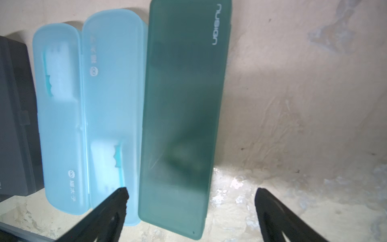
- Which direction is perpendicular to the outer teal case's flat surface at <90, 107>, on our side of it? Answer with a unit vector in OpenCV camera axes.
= (-0.20, 0.12, -0.97)
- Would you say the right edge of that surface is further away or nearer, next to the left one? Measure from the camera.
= nearer
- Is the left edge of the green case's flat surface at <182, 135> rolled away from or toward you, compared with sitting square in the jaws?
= away from me
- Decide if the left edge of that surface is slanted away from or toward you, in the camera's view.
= away from me
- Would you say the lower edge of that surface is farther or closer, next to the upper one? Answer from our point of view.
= farther
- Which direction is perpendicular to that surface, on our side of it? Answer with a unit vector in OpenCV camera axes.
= (-0.25, 0.09, -0.97)
